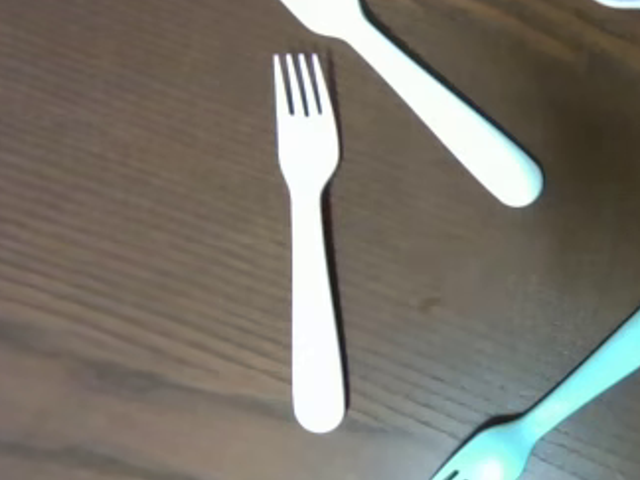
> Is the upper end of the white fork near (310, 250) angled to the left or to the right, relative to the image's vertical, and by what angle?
left by 3 deg
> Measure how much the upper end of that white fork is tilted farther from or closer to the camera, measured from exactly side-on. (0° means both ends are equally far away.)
farther by 7 deg
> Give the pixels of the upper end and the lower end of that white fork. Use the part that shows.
(299, 54) and (322, 432)
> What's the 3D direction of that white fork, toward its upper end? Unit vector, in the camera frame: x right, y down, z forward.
(-0.03, -0.99, 0.12)
